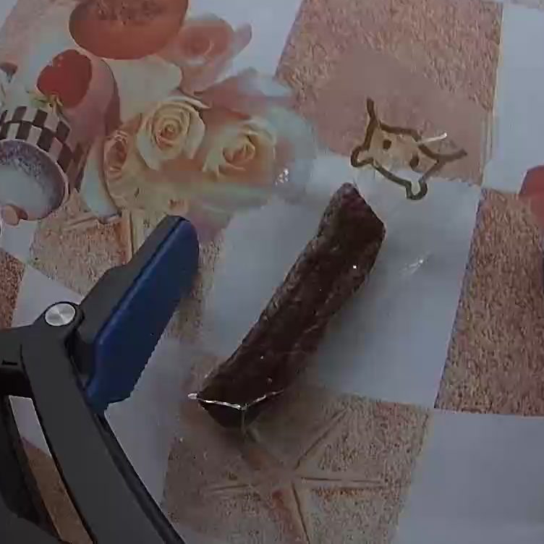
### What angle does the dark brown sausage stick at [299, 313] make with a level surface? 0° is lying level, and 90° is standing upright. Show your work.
Ends: upper [376, 199]; lower [219, 422]
Axis, lower to upper (right, down, forward): (0.58, -0.82, -0.04)
Up: (-0.20, -0.02, -0.98)
Result: 3 deg.

